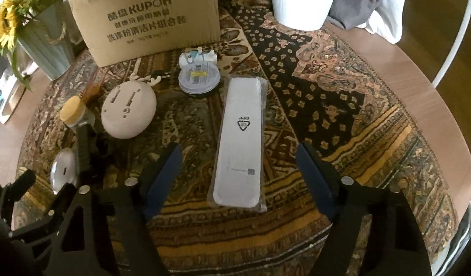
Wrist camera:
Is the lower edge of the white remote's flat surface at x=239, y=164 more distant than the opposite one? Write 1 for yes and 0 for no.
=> 0
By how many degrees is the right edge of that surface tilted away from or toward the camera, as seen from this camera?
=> 5° toward
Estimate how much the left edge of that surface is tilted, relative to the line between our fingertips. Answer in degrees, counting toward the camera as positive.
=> -6
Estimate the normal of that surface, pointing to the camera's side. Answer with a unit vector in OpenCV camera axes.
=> x=-0.11, y=-0.42, z=-0.90
